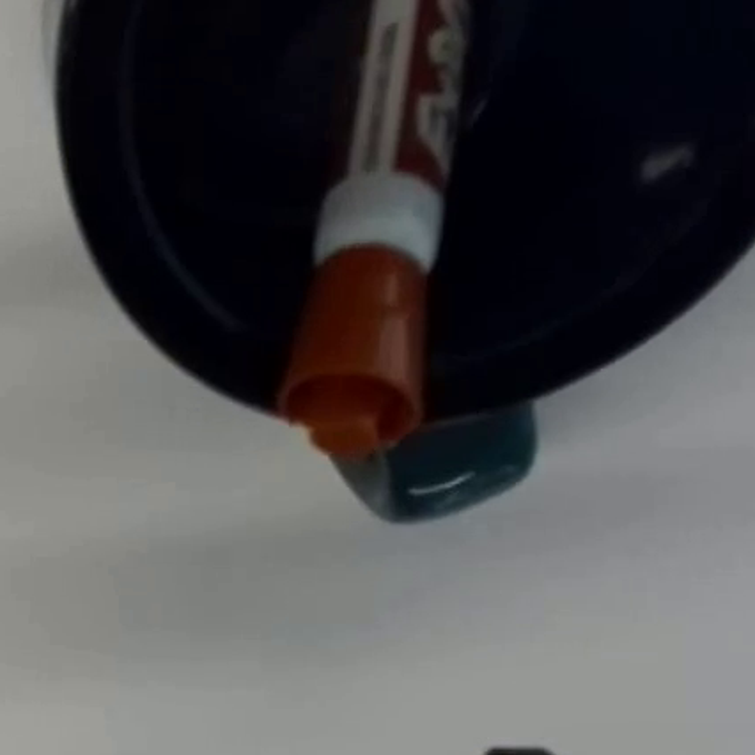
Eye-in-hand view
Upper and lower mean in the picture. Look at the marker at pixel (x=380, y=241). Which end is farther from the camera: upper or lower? The upper end.
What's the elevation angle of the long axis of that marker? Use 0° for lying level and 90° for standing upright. 48 deg.
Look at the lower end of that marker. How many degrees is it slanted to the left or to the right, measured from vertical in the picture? 11 deg to the left.
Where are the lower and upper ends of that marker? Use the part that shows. (x=339, y=458) and (x=426, y=0)
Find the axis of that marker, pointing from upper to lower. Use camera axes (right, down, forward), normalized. (-0.11, 0.82, -0.55)
